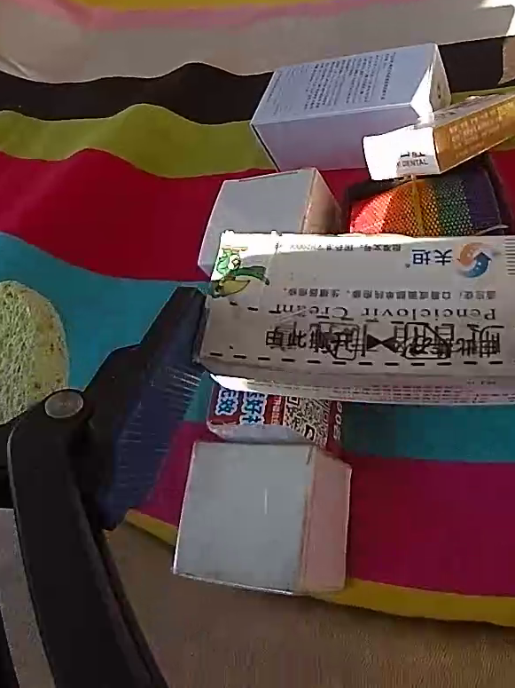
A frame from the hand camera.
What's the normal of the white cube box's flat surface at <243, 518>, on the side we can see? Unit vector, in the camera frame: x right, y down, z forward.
(-0.47, -0.42, -0.78)
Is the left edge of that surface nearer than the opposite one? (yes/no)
no
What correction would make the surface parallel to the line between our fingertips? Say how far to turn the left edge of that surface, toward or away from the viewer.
turn it toward the viewer by 18 degrees
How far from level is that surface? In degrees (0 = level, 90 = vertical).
1 degree
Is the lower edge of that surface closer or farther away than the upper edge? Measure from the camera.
closer
